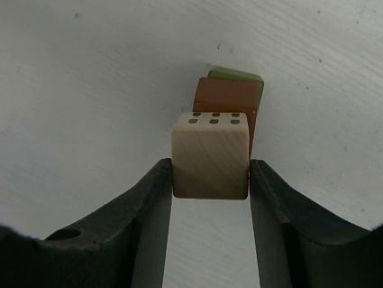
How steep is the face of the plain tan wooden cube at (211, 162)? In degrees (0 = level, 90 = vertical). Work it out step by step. Normal (right, down, forward): x=-0.11, y=0.30, z=-0.95
Up: x=-0.14, y=0.29, z=-0.95
Result: 2°
